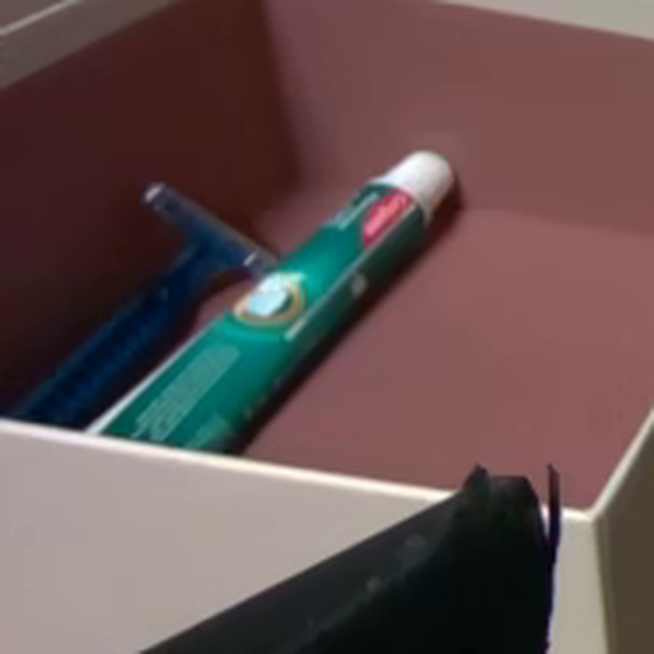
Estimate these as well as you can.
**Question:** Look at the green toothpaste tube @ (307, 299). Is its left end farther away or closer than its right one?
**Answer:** closer

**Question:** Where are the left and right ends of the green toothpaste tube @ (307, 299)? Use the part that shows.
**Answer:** (144, 457) and (446, 162)

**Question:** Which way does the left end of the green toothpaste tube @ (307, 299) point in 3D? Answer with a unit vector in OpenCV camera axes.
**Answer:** x=-0.52, y=0.65, z=-0.55

